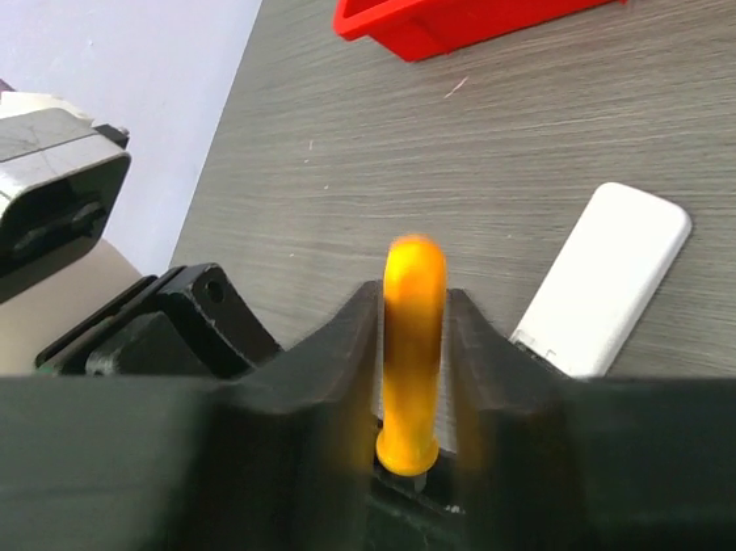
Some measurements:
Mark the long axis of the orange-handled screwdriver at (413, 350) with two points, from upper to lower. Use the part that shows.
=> (416, 235) and (410, 475)
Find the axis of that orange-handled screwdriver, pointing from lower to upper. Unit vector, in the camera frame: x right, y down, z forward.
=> x=-0.02, y=-0.86, z=-0.50
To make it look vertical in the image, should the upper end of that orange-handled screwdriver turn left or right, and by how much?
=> Turn it left by 1 degree.
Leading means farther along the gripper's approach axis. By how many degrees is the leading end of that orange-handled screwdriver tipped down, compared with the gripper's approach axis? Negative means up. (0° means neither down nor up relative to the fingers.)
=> -66
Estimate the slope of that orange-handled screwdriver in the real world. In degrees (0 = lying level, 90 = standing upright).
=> 34 degrees.
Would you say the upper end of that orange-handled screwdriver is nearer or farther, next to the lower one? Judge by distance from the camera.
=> Nearer.
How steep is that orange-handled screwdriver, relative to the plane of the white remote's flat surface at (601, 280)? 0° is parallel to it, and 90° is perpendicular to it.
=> 34 degrees.
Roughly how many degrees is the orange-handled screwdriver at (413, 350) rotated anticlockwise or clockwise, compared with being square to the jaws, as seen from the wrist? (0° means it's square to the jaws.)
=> Clockwise by 1 degree.
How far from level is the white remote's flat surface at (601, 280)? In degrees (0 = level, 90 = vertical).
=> 1 degree.
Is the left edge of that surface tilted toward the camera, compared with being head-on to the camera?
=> No.
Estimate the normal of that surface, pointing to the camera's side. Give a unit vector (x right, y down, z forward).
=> x=-0.70, y=-0.24, z=-0.68
